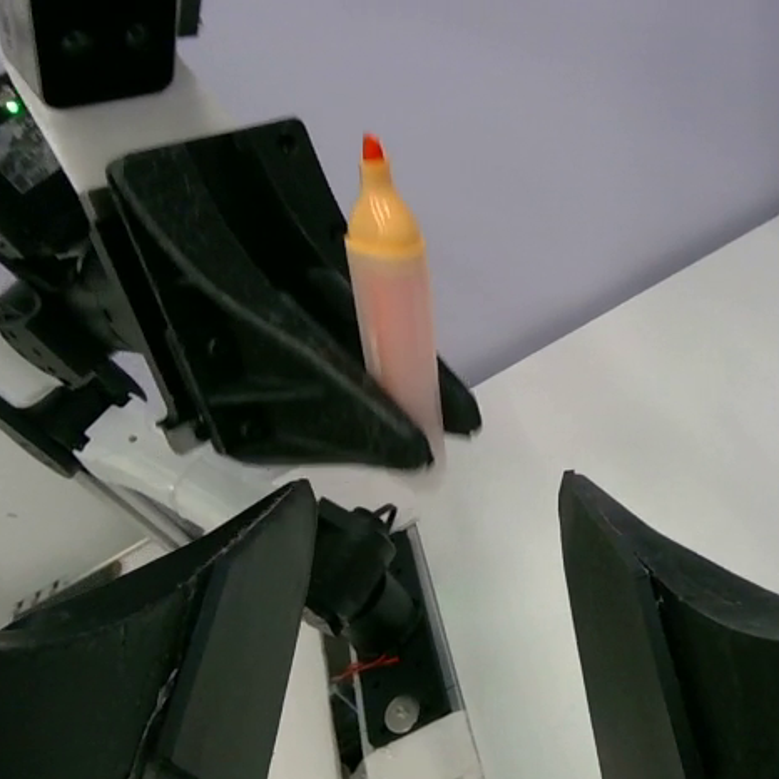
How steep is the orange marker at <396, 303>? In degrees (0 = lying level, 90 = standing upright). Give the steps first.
Ends: upper <364, 135>; lower <426, 461>
Axis, lower to upper (right, down, forward): x=-0.18, y=-0.89, z=-0.43
Up: x=-0.49, y=-0.69, z=-0.53
Result: 68°
